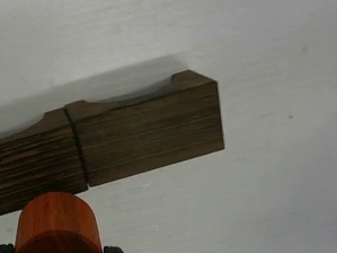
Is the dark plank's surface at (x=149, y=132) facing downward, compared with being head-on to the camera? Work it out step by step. Normal (right, down, forward): (0.36, 0.23, -0.90)
Result: yes
